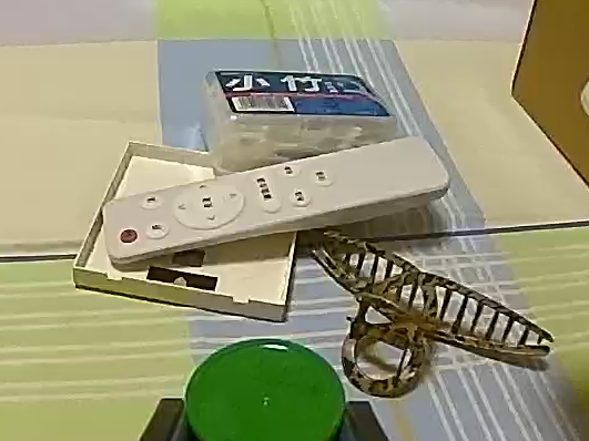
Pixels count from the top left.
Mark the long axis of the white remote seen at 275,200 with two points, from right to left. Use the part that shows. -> 447,165 and 103,236
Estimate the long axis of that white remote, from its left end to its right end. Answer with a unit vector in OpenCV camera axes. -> (0.97, -0.20, 0.14)
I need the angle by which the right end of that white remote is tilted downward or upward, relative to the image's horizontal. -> 12 degrees up
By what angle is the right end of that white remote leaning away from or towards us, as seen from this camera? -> 7 degrees away
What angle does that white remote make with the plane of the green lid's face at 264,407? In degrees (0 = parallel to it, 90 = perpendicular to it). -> 6 degrees
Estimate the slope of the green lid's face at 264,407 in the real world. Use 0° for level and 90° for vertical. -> 7 degrees
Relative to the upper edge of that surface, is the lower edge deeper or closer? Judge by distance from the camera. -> Closer
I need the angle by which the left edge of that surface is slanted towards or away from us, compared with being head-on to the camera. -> 1 degree towards
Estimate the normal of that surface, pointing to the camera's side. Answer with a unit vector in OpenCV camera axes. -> (0.03, -0.79, -0.62)
